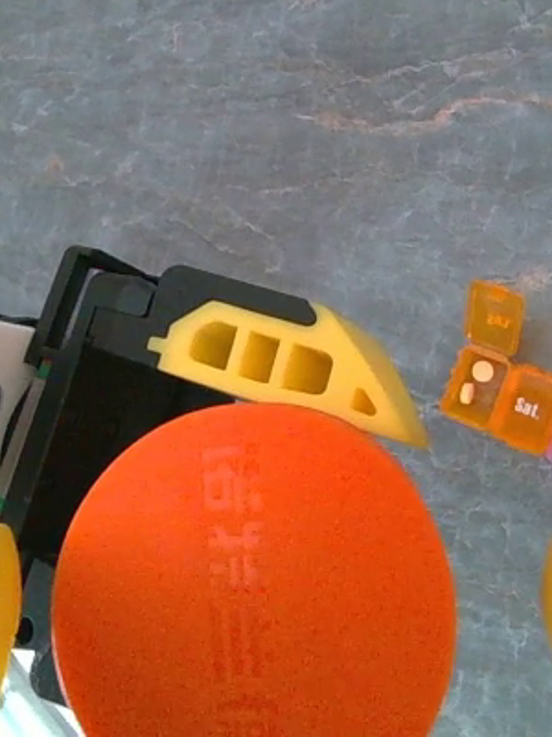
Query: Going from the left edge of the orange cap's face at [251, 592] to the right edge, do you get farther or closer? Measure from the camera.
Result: closer
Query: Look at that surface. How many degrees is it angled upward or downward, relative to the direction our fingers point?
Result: up by 39 deg
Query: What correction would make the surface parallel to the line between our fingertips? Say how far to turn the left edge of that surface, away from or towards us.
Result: turn it towards us by 6 deg
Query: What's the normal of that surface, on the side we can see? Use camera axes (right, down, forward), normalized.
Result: x=-0.11, y=-0.12, z=-0.99
